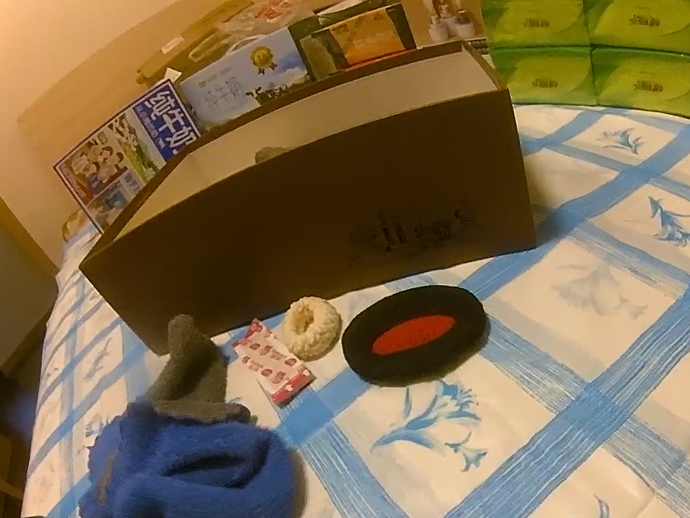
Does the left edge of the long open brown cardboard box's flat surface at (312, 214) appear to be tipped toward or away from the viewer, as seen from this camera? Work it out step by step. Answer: Normal (right, down, forward): x=-0.10, y=0.57, z=-0.81
Result: away
